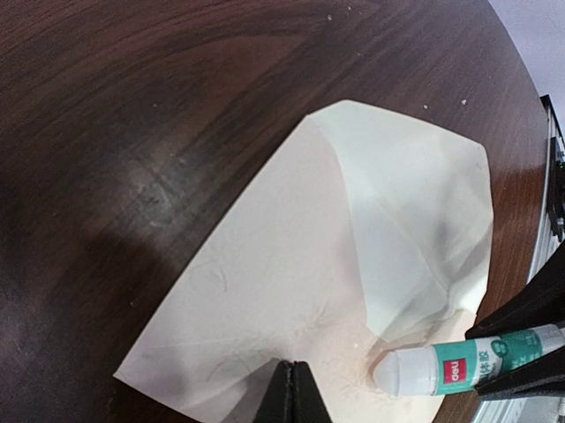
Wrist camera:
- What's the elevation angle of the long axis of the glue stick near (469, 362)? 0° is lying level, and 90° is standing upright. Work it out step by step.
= Ends: right (563, 332); left (373, 380)
Axis, left to right (right, down, forward): [0.97, -0.15, -0.20]
Up: [0.45, -0.13, -0.88]
Result: 39 degrees
